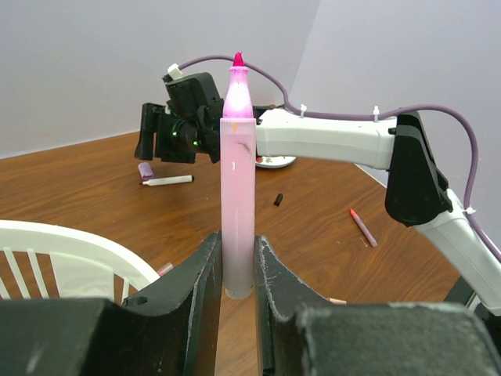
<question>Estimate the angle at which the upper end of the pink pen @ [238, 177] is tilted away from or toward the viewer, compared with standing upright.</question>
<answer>30 deg away from the viewer</answer>
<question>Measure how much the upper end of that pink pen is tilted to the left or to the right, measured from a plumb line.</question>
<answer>17 deg to the left</answer>
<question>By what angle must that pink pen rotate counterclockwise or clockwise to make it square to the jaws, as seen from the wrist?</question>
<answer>0 deg</answer>
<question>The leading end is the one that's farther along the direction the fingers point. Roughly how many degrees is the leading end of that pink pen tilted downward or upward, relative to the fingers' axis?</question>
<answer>53 deg upward</answer>
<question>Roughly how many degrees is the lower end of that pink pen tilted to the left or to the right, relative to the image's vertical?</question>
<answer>0 deg</answer>
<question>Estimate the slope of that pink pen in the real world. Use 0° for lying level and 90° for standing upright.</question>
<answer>57 deg</answer>
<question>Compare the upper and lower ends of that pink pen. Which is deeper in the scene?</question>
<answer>the lower end</answer>
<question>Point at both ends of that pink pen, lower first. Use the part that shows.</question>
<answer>[238, 298] and [238, 52]</answer>
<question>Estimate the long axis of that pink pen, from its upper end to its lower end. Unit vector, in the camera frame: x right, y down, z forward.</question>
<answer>(-0.01, 0.98, 0.19)</answer>
